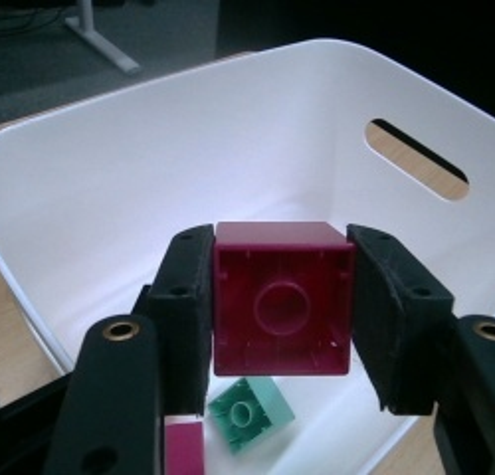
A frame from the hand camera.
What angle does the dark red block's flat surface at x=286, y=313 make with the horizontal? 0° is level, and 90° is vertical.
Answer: 52°
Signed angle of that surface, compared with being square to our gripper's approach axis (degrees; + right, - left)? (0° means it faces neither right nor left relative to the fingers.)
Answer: 0
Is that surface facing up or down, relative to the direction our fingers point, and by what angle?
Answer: up by 7°
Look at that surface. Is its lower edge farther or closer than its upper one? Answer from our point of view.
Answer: farther
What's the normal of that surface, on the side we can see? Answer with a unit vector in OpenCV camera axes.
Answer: [0.02, 0.19, -0.98]
